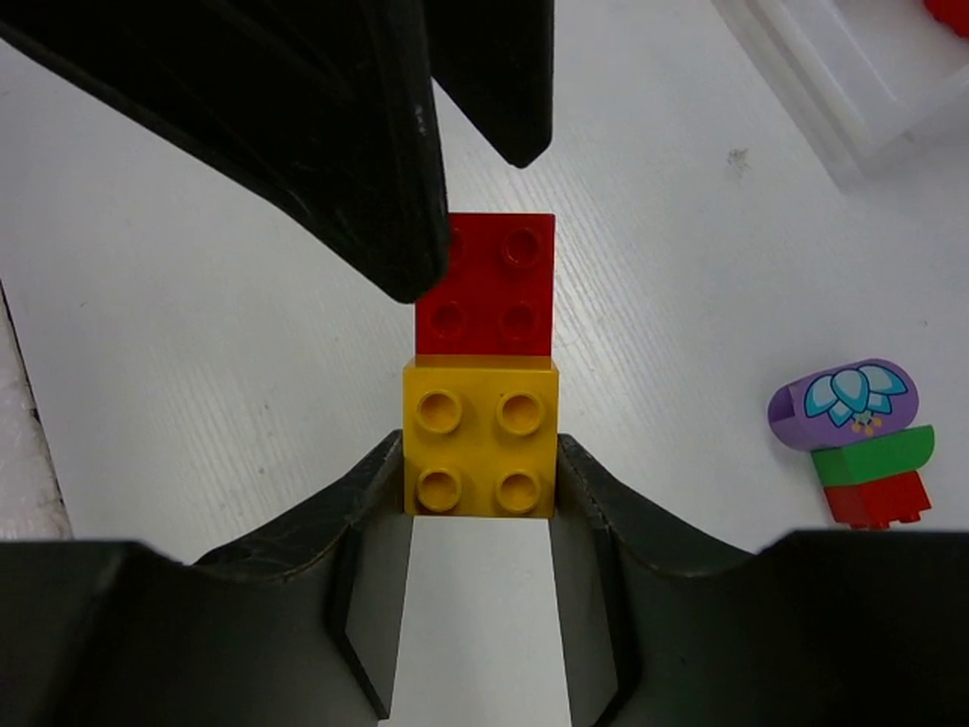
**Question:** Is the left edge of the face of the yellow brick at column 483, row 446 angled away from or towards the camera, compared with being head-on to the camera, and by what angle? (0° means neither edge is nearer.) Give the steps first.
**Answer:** Normal (right, down, forward): (0.00, 0.11, -0.99)
Result: 0 deg

